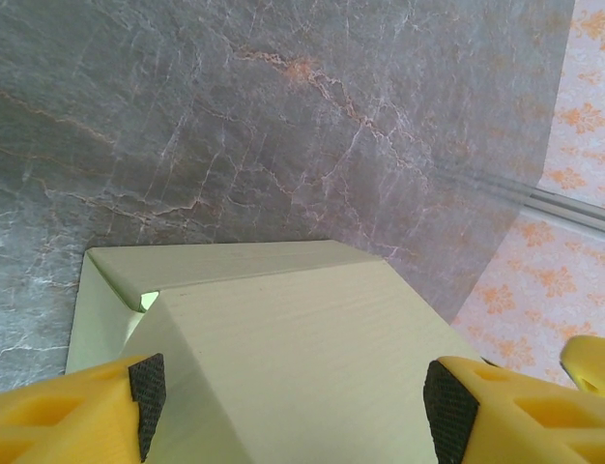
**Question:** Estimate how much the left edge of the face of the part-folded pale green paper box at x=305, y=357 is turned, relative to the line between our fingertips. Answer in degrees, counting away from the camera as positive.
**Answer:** -30

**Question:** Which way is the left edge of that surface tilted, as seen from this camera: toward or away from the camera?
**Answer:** Toward the camera

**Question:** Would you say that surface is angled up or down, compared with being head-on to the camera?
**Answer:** Up

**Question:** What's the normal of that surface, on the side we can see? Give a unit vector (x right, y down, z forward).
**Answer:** (0.49, -0.78, -0.40)

